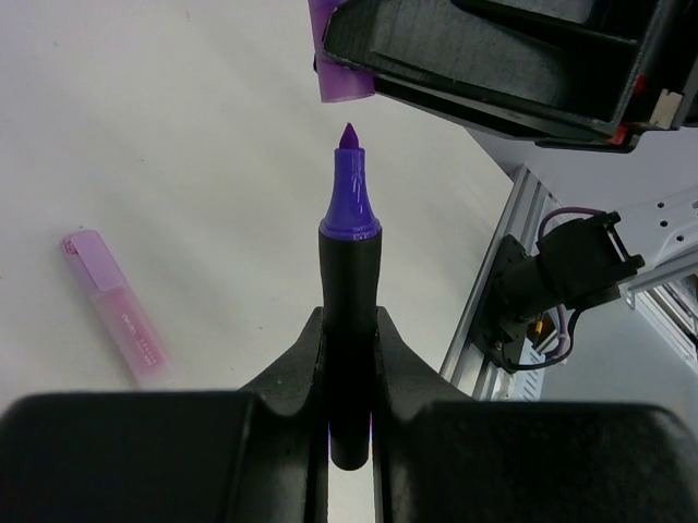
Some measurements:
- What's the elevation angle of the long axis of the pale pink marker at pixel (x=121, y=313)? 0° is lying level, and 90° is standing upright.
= 4 degrees
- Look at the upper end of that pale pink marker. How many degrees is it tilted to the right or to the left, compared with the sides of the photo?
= left by 30 degrees
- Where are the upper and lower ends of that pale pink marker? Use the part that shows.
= (x=75, y=233) and (x=165, y=390)
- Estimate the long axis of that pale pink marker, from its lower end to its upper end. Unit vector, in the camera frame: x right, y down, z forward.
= (-0.50, -0.86, 0.02)
